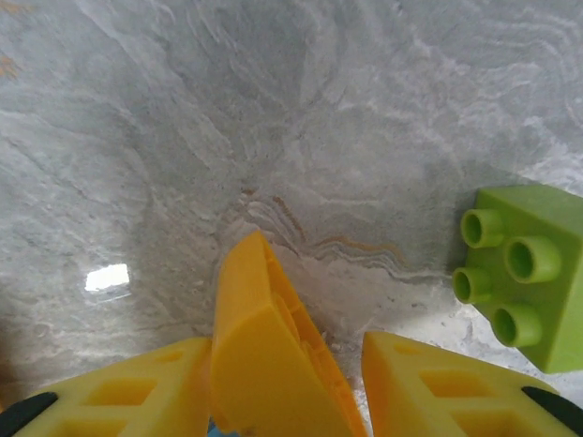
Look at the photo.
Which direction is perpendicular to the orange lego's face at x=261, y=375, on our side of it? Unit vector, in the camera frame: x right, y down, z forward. (0.13, 0.35, -0.93)
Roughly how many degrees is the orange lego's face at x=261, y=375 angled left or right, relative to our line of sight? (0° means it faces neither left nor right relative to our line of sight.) 5° right
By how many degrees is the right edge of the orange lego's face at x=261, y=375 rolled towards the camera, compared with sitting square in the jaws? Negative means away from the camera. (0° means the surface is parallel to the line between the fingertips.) -6
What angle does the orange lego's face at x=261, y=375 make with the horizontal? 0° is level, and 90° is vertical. 1°
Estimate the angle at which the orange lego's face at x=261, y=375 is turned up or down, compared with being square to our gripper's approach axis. 5° up
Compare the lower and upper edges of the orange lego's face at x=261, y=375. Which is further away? Lower
